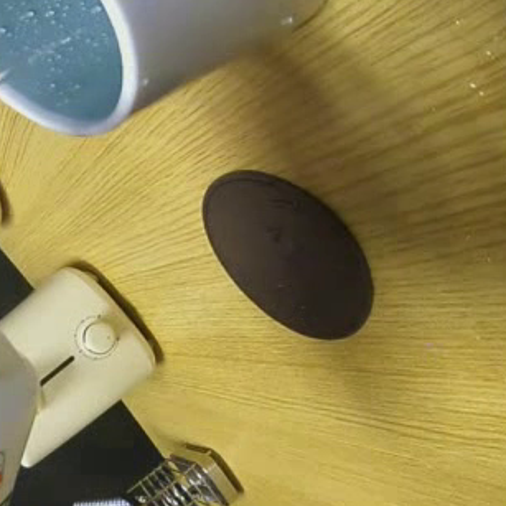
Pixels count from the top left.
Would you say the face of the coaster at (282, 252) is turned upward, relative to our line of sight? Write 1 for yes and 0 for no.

0

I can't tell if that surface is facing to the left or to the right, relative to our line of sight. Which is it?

left

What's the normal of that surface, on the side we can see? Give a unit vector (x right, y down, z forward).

(-0.61, 0.52, -0.59)

